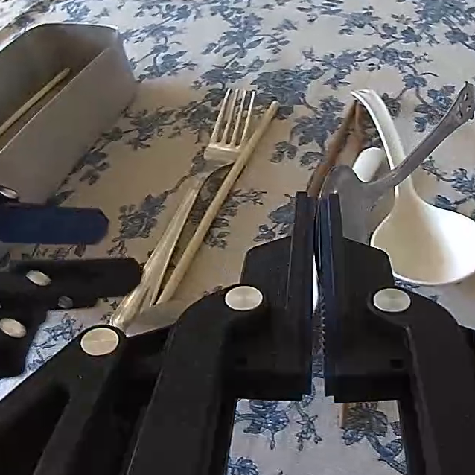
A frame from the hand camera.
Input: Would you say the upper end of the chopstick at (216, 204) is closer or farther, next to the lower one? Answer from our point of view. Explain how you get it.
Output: Ends: upper (276, 102); lower (159, 307)
Axis, lower to upper (right, down, forward): x=0.40, y=-0.79, z=0.47
Result: Farther.
